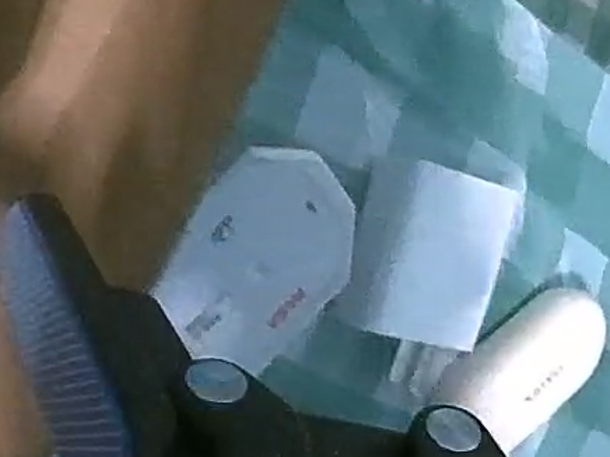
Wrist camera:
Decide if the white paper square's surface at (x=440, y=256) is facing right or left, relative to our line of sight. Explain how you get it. Normal (right, down, forward): x=0.45, y=0.17, z=-0.87
Result: right
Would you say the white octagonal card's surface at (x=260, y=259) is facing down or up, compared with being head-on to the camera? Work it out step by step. Normal (right, down, forward): x=0.49, y=0.14, z=-0.86
Result: down
